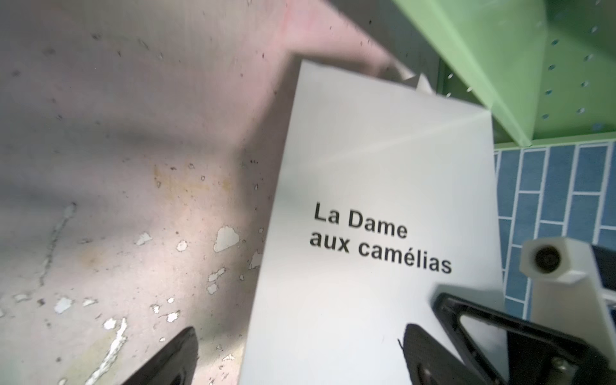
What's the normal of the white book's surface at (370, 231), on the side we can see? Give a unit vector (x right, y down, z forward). [0.18, -0.28, -0.94]
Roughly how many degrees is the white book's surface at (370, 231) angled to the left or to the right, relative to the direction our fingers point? 10° right.
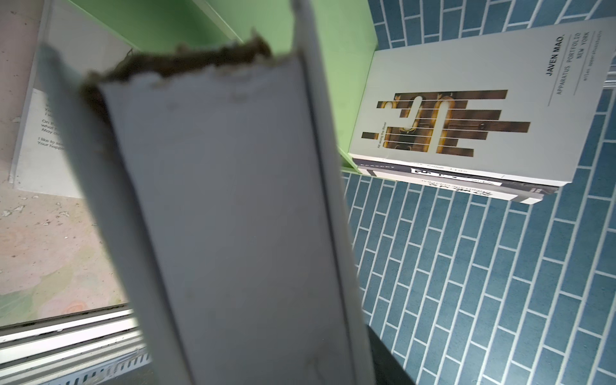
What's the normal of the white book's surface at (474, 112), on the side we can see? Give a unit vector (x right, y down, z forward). [-0.42, -0.10, -0.90]
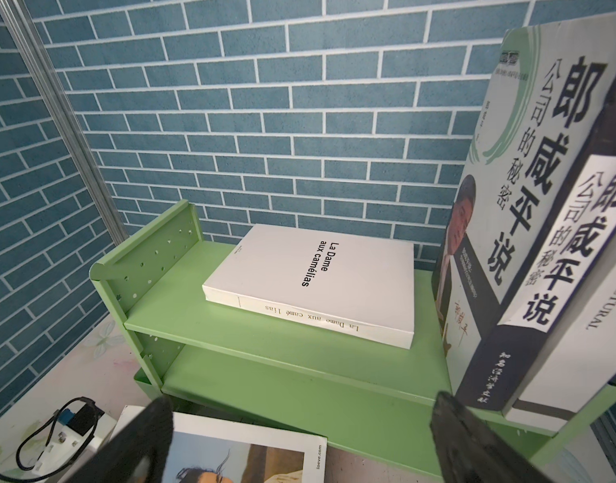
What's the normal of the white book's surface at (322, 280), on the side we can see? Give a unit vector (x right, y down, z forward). [-0.05, -0.83, -0.56]
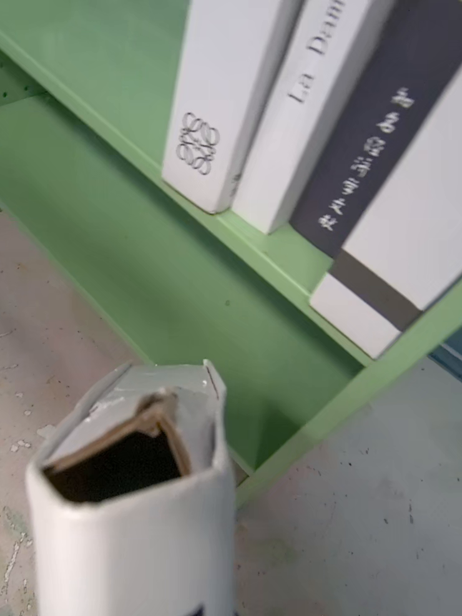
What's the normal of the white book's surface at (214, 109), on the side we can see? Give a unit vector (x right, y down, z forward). [-0.52, 0.48, -0.71]
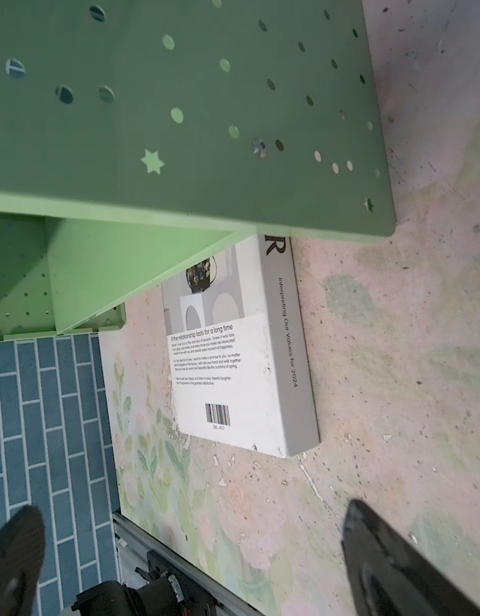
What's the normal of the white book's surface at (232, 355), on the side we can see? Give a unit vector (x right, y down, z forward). [-0.75, 0.04, -0.66]
